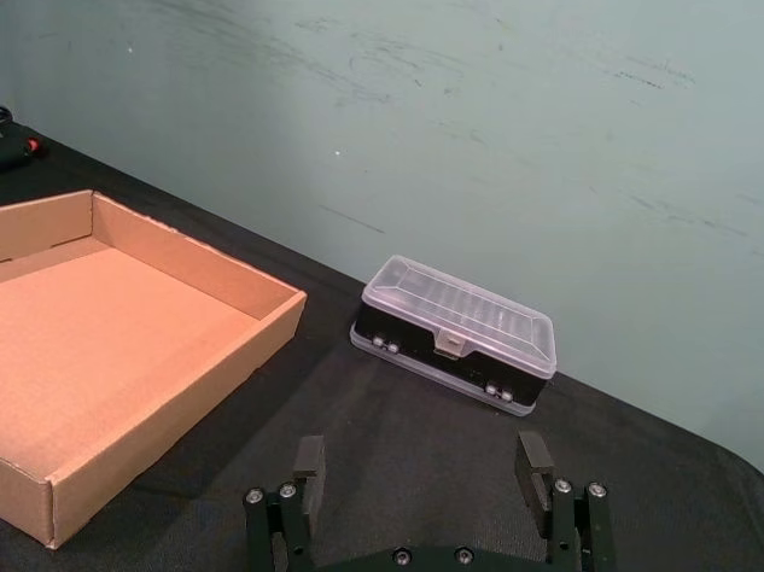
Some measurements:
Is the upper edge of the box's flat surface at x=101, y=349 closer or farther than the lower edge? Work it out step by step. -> Normal (right, down, forward): x=0.32, y=-0.84, z=-0.45
Result: farther
